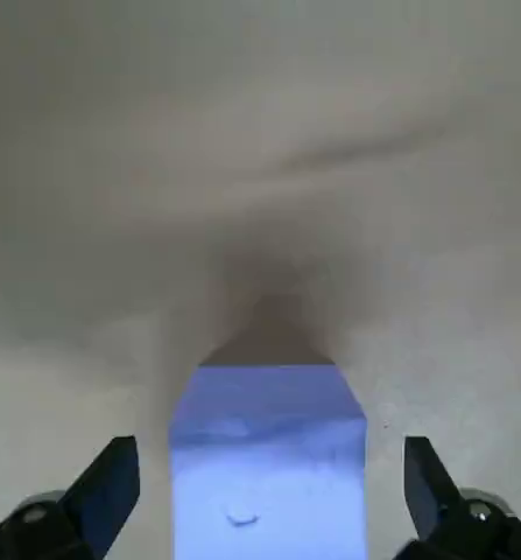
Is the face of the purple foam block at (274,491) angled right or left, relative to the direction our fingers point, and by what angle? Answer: right by 5 degrees
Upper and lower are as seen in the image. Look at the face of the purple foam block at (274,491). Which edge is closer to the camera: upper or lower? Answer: the upper edge
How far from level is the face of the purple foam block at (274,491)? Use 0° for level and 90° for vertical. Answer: 1 degree
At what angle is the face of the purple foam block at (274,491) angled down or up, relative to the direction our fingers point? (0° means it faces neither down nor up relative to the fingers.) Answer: up by 2 degrees
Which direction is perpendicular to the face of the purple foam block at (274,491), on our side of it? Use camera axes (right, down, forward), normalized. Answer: (-0.01, 0.08, -1.00)
